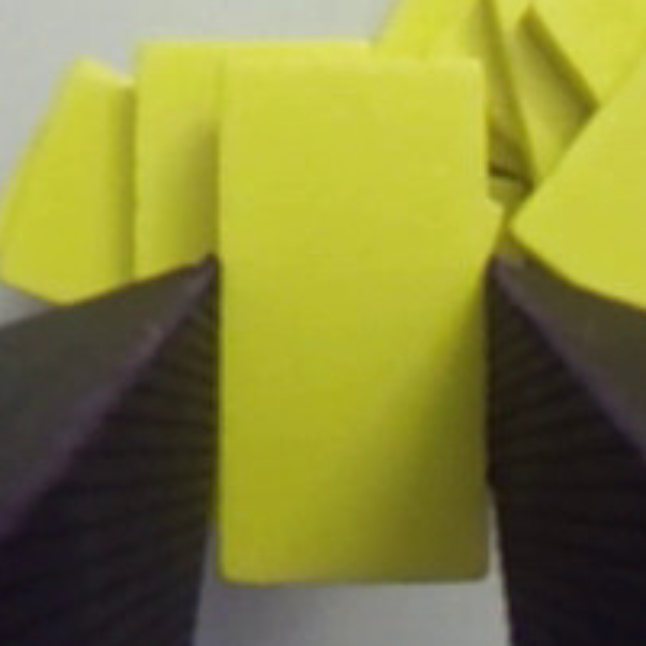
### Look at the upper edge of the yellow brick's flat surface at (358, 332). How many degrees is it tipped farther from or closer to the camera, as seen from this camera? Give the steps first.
Normal (right, down, forward): (-0.01, 0.07, -1.00)
Result: 5 degrees closer

